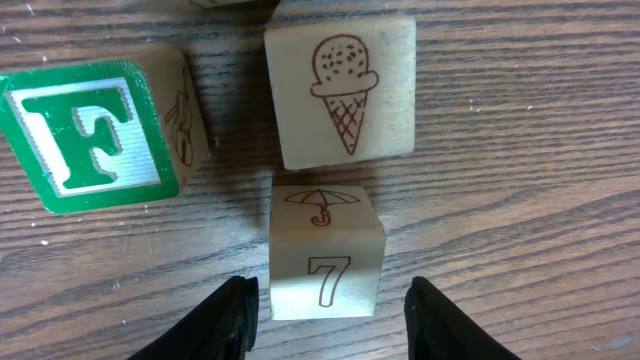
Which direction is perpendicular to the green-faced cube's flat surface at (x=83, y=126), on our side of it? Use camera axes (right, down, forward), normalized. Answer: x=0.10, y=0.40, z=-0.91
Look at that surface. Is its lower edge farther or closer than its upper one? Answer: Farther
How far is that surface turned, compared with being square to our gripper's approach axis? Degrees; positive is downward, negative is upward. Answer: -2
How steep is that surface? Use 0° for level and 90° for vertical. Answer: 0 deg
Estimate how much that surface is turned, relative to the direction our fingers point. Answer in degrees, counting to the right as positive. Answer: 6
